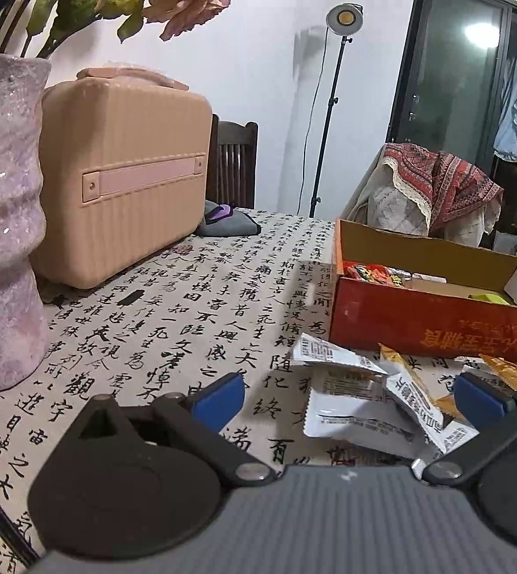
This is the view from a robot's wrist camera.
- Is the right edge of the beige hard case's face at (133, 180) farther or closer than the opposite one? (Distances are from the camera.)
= farther
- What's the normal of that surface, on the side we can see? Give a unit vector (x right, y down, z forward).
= x=0.94, y=0.20, z=-0.28
